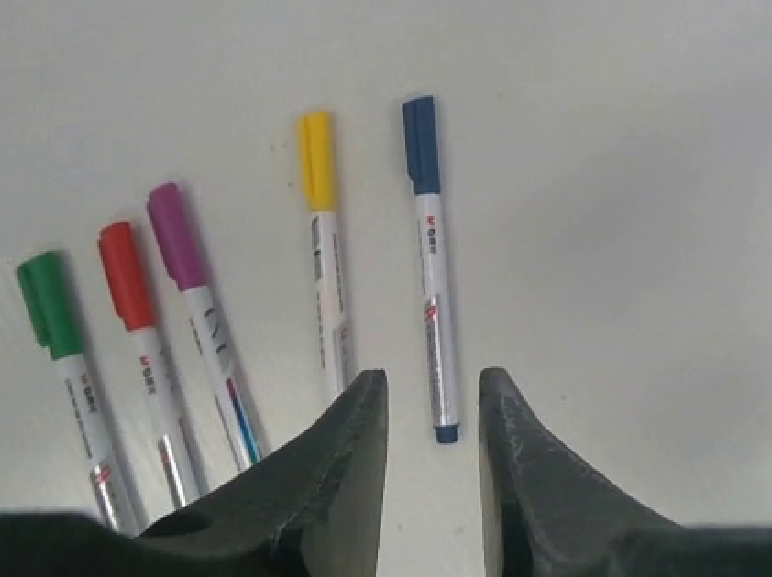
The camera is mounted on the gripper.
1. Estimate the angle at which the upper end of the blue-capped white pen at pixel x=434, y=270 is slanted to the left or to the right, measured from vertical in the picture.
To the left by 5 degrees
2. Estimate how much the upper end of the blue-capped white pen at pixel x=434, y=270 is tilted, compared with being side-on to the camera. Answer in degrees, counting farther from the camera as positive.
0
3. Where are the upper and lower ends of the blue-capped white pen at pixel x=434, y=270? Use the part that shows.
x=419, y=96 and x=449, y=444
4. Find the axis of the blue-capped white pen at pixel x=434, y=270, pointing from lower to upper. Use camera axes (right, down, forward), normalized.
[-0.09, -1.00, -0.01]
